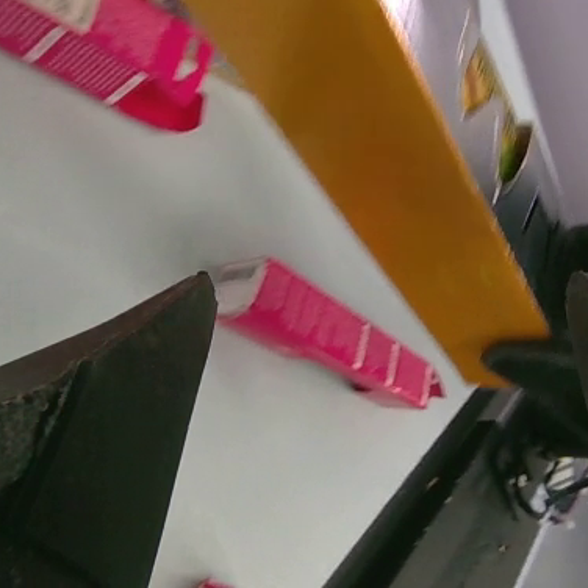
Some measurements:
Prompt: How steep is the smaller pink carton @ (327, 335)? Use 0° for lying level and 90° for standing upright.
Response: 2 degrees.

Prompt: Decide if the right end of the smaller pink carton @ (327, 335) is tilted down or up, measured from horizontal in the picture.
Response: Down.

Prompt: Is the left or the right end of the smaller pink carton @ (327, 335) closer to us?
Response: Left.

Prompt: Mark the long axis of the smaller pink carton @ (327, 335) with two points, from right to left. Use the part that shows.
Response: (441, 400) and (214, 269)

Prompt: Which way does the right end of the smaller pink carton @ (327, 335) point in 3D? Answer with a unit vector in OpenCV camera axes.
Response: [0.70, 0.43, 0.56]

